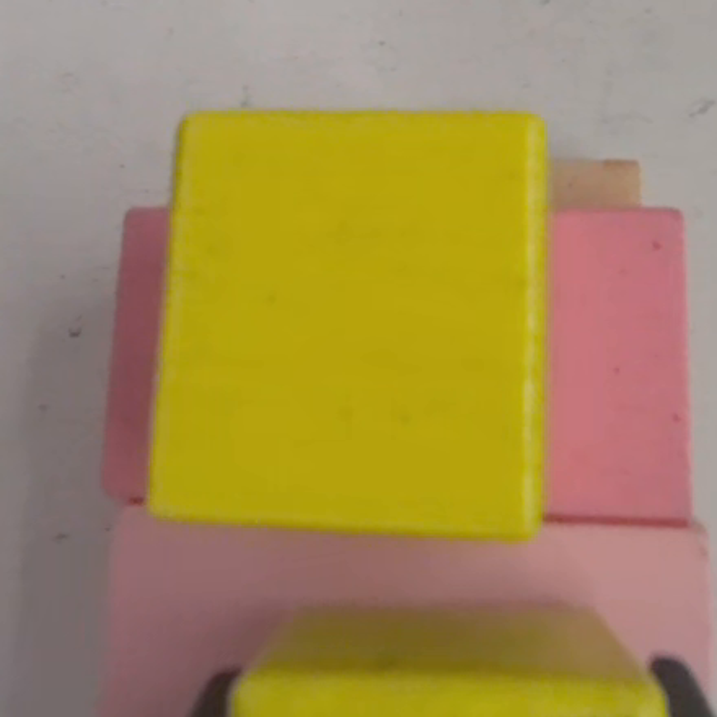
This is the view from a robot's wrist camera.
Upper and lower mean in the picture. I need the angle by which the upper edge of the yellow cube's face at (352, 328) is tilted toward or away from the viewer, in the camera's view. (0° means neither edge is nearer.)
3° away from the viewer
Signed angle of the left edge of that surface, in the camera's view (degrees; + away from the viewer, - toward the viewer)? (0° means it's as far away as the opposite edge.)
11
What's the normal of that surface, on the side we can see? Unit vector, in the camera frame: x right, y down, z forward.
[-0.18, -0.03, -0.98]
